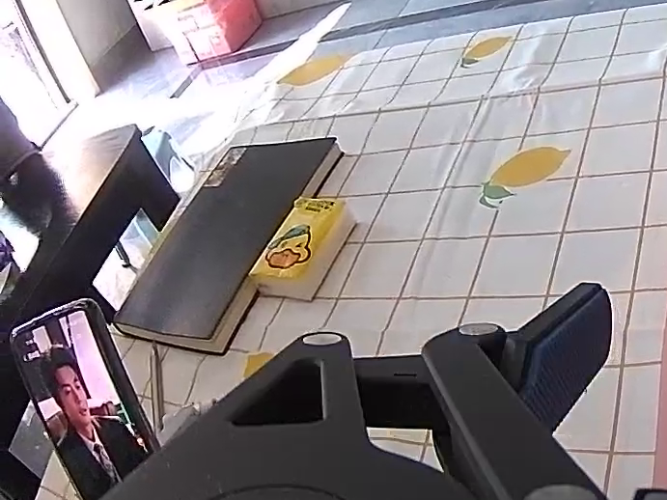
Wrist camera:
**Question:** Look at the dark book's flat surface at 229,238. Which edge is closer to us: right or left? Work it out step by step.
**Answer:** Normal (right, down, forward): x=-0.49, y=-0.67, z=-0.56
Result: The right edge

